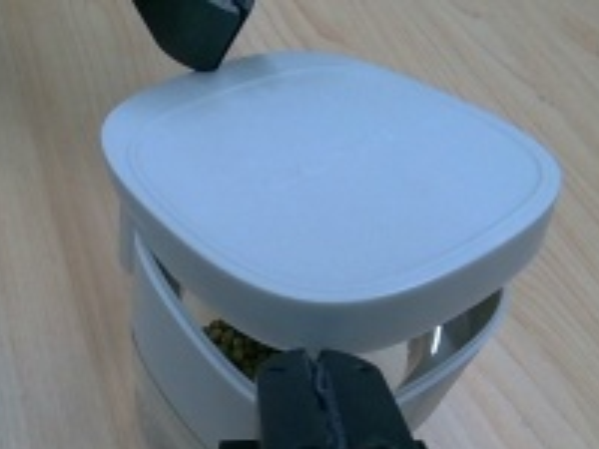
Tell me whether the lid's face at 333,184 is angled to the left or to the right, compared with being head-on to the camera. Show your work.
Normal (right, down, forward): x=0.09, y=-0.70, z=-0.70
Result: right
